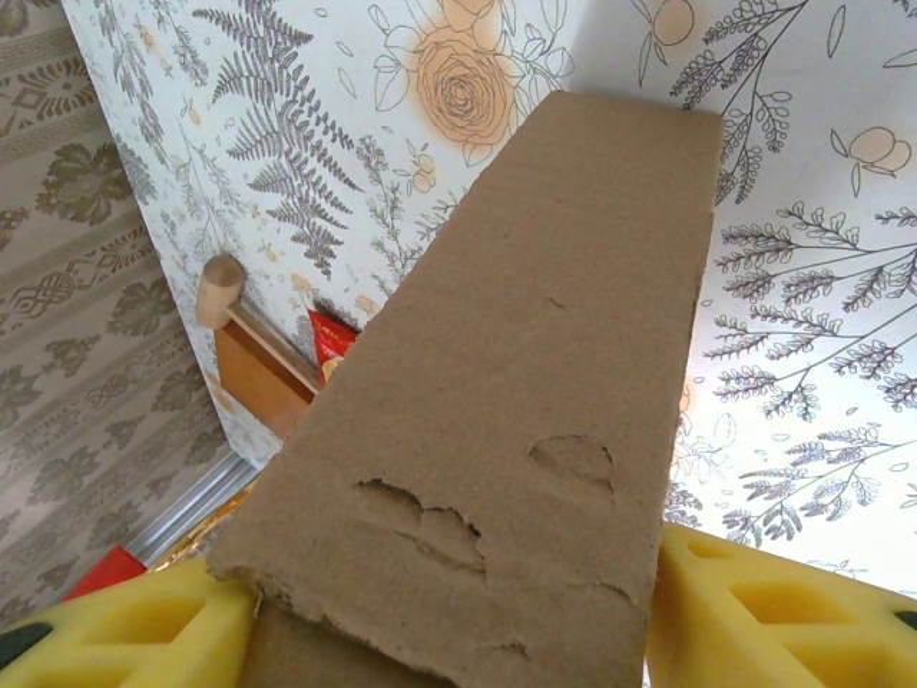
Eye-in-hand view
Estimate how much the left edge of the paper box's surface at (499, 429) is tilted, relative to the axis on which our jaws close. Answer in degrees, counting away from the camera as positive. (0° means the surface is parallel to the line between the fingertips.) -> -2
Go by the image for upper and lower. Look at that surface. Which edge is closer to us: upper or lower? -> Lower
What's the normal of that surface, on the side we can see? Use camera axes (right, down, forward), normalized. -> (0.01, -0.67, -0.74)
